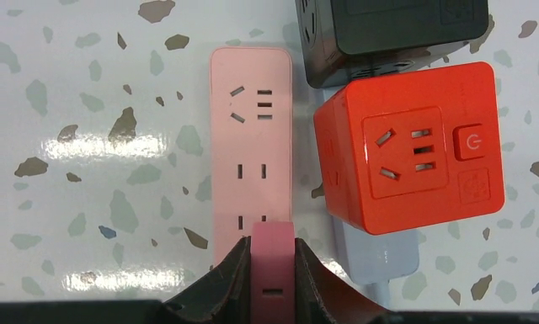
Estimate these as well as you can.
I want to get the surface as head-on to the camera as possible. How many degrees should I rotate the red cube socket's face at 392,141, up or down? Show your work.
Normal (right, down, forward): (0.05, -0.02, -1.00)
Result: turn it down by 4 degrees
